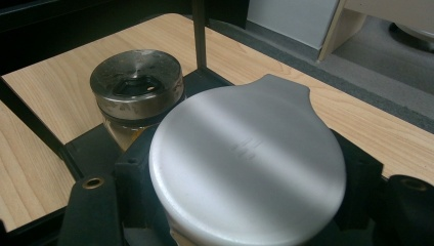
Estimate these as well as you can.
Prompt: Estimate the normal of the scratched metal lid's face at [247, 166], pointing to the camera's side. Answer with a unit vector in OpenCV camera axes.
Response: [0.04, -0.65, -0.76]

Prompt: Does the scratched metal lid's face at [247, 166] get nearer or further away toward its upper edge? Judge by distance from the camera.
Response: further away

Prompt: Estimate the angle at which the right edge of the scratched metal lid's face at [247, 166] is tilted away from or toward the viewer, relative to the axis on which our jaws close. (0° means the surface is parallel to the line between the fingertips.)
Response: 2 deg away

